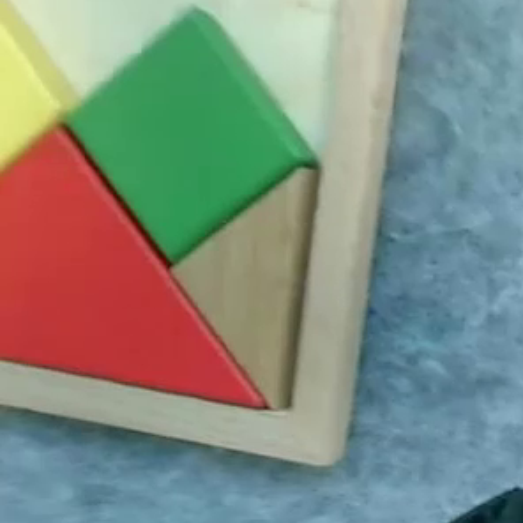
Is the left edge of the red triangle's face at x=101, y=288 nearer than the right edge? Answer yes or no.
no
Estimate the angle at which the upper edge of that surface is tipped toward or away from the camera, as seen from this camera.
toward by 4 degrees
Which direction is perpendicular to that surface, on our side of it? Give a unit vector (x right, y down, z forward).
(-0.47, 0.02, -0.88)
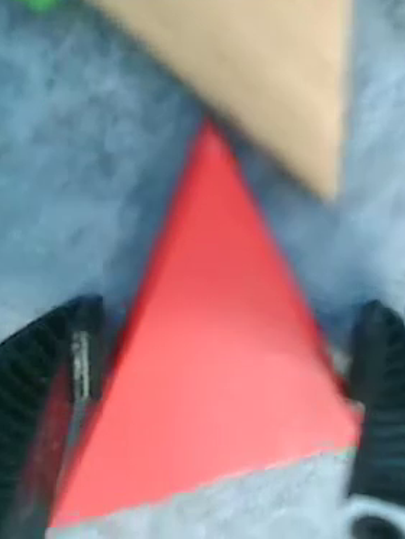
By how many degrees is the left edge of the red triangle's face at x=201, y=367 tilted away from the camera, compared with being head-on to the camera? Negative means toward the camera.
-2
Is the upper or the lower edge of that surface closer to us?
upper
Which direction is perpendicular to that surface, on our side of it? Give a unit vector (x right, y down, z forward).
(0.03, 0.54, -0.84)
